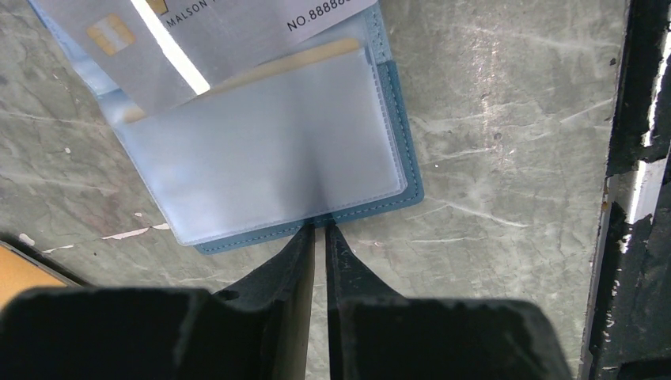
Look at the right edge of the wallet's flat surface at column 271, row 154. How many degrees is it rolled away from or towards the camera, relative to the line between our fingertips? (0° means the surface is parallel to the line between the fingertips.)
1° towards the camera
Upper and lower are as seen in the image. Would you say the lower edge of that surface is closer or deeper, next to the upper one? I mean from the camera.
Deeper
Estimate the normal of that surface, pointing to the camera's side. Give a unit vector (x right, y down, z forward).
[-0.03, 0.46, -0.89]
